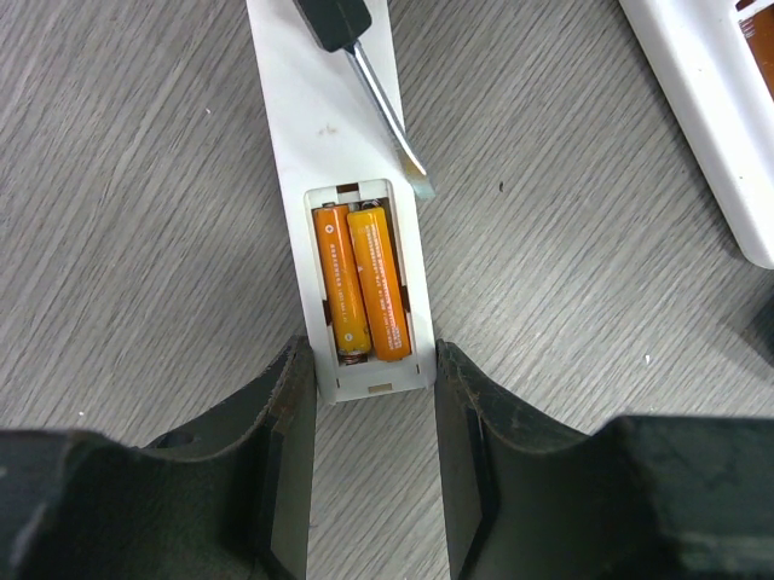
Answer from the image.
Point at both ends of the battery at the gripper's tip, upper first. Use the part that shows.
(365, 209) and (395, 360)
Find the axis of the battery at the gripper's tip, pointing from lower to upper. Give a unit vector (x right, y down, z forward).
(-0.19, -0.96, -0.21)
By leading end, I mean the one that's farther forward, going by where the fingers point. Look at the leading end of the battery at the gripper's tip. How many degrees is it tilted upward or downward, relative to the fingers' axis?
Up by 52 deg.
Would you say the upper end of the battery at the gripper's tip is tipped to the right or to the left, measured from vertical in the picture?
Left.
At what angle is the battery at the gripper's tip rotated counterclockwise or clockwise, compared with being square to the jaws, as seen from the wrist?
CCW by 14 deg.
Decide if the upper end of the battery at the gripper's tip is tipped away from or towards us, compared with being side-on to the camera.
Towards.
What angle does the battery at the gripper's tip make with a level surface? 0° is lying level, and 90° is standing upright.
2 deg.
